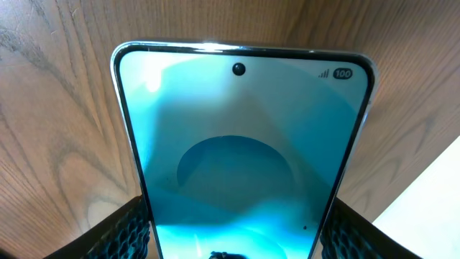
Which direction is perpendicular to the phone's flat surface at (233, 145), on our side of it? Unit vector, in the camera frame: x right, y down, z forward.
[-0.07, 0.48, -0.88]
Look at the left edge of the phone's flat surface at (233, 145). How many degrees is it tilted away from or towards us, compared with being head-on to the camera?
3 deg away from us
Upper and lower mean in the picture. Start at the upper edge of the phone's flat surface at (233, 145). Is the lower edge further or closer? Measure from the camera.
further
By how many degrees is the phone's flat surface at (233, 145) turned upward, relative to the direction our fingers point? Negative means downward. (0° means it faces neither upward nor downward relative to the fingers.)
-3
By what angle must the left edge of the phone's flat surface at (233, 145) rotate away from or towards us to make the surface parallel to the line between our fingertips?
turn it 3 deg towards us
